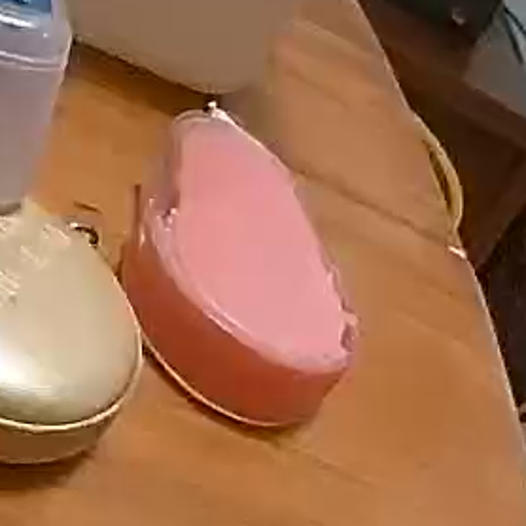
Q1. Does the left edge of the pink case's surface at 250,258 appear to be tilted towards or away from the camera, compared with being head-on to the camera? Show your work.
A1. Normal (right, down, forward): (0.50, -0.69, -0.52)
Result: towards the camera

